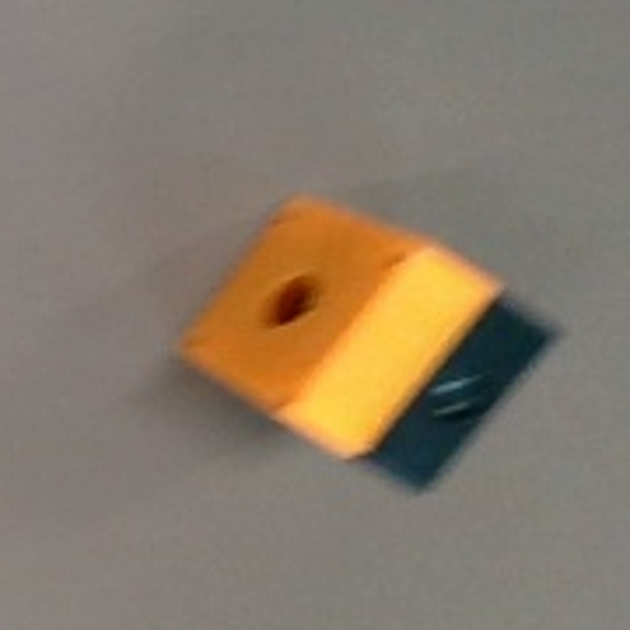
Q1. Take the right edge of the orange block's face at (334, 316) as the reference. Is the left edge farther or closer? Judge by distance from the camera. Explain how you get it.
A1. Normal (right, down, forward): (-0.65, -0.46, -0.60)
Result: Farther

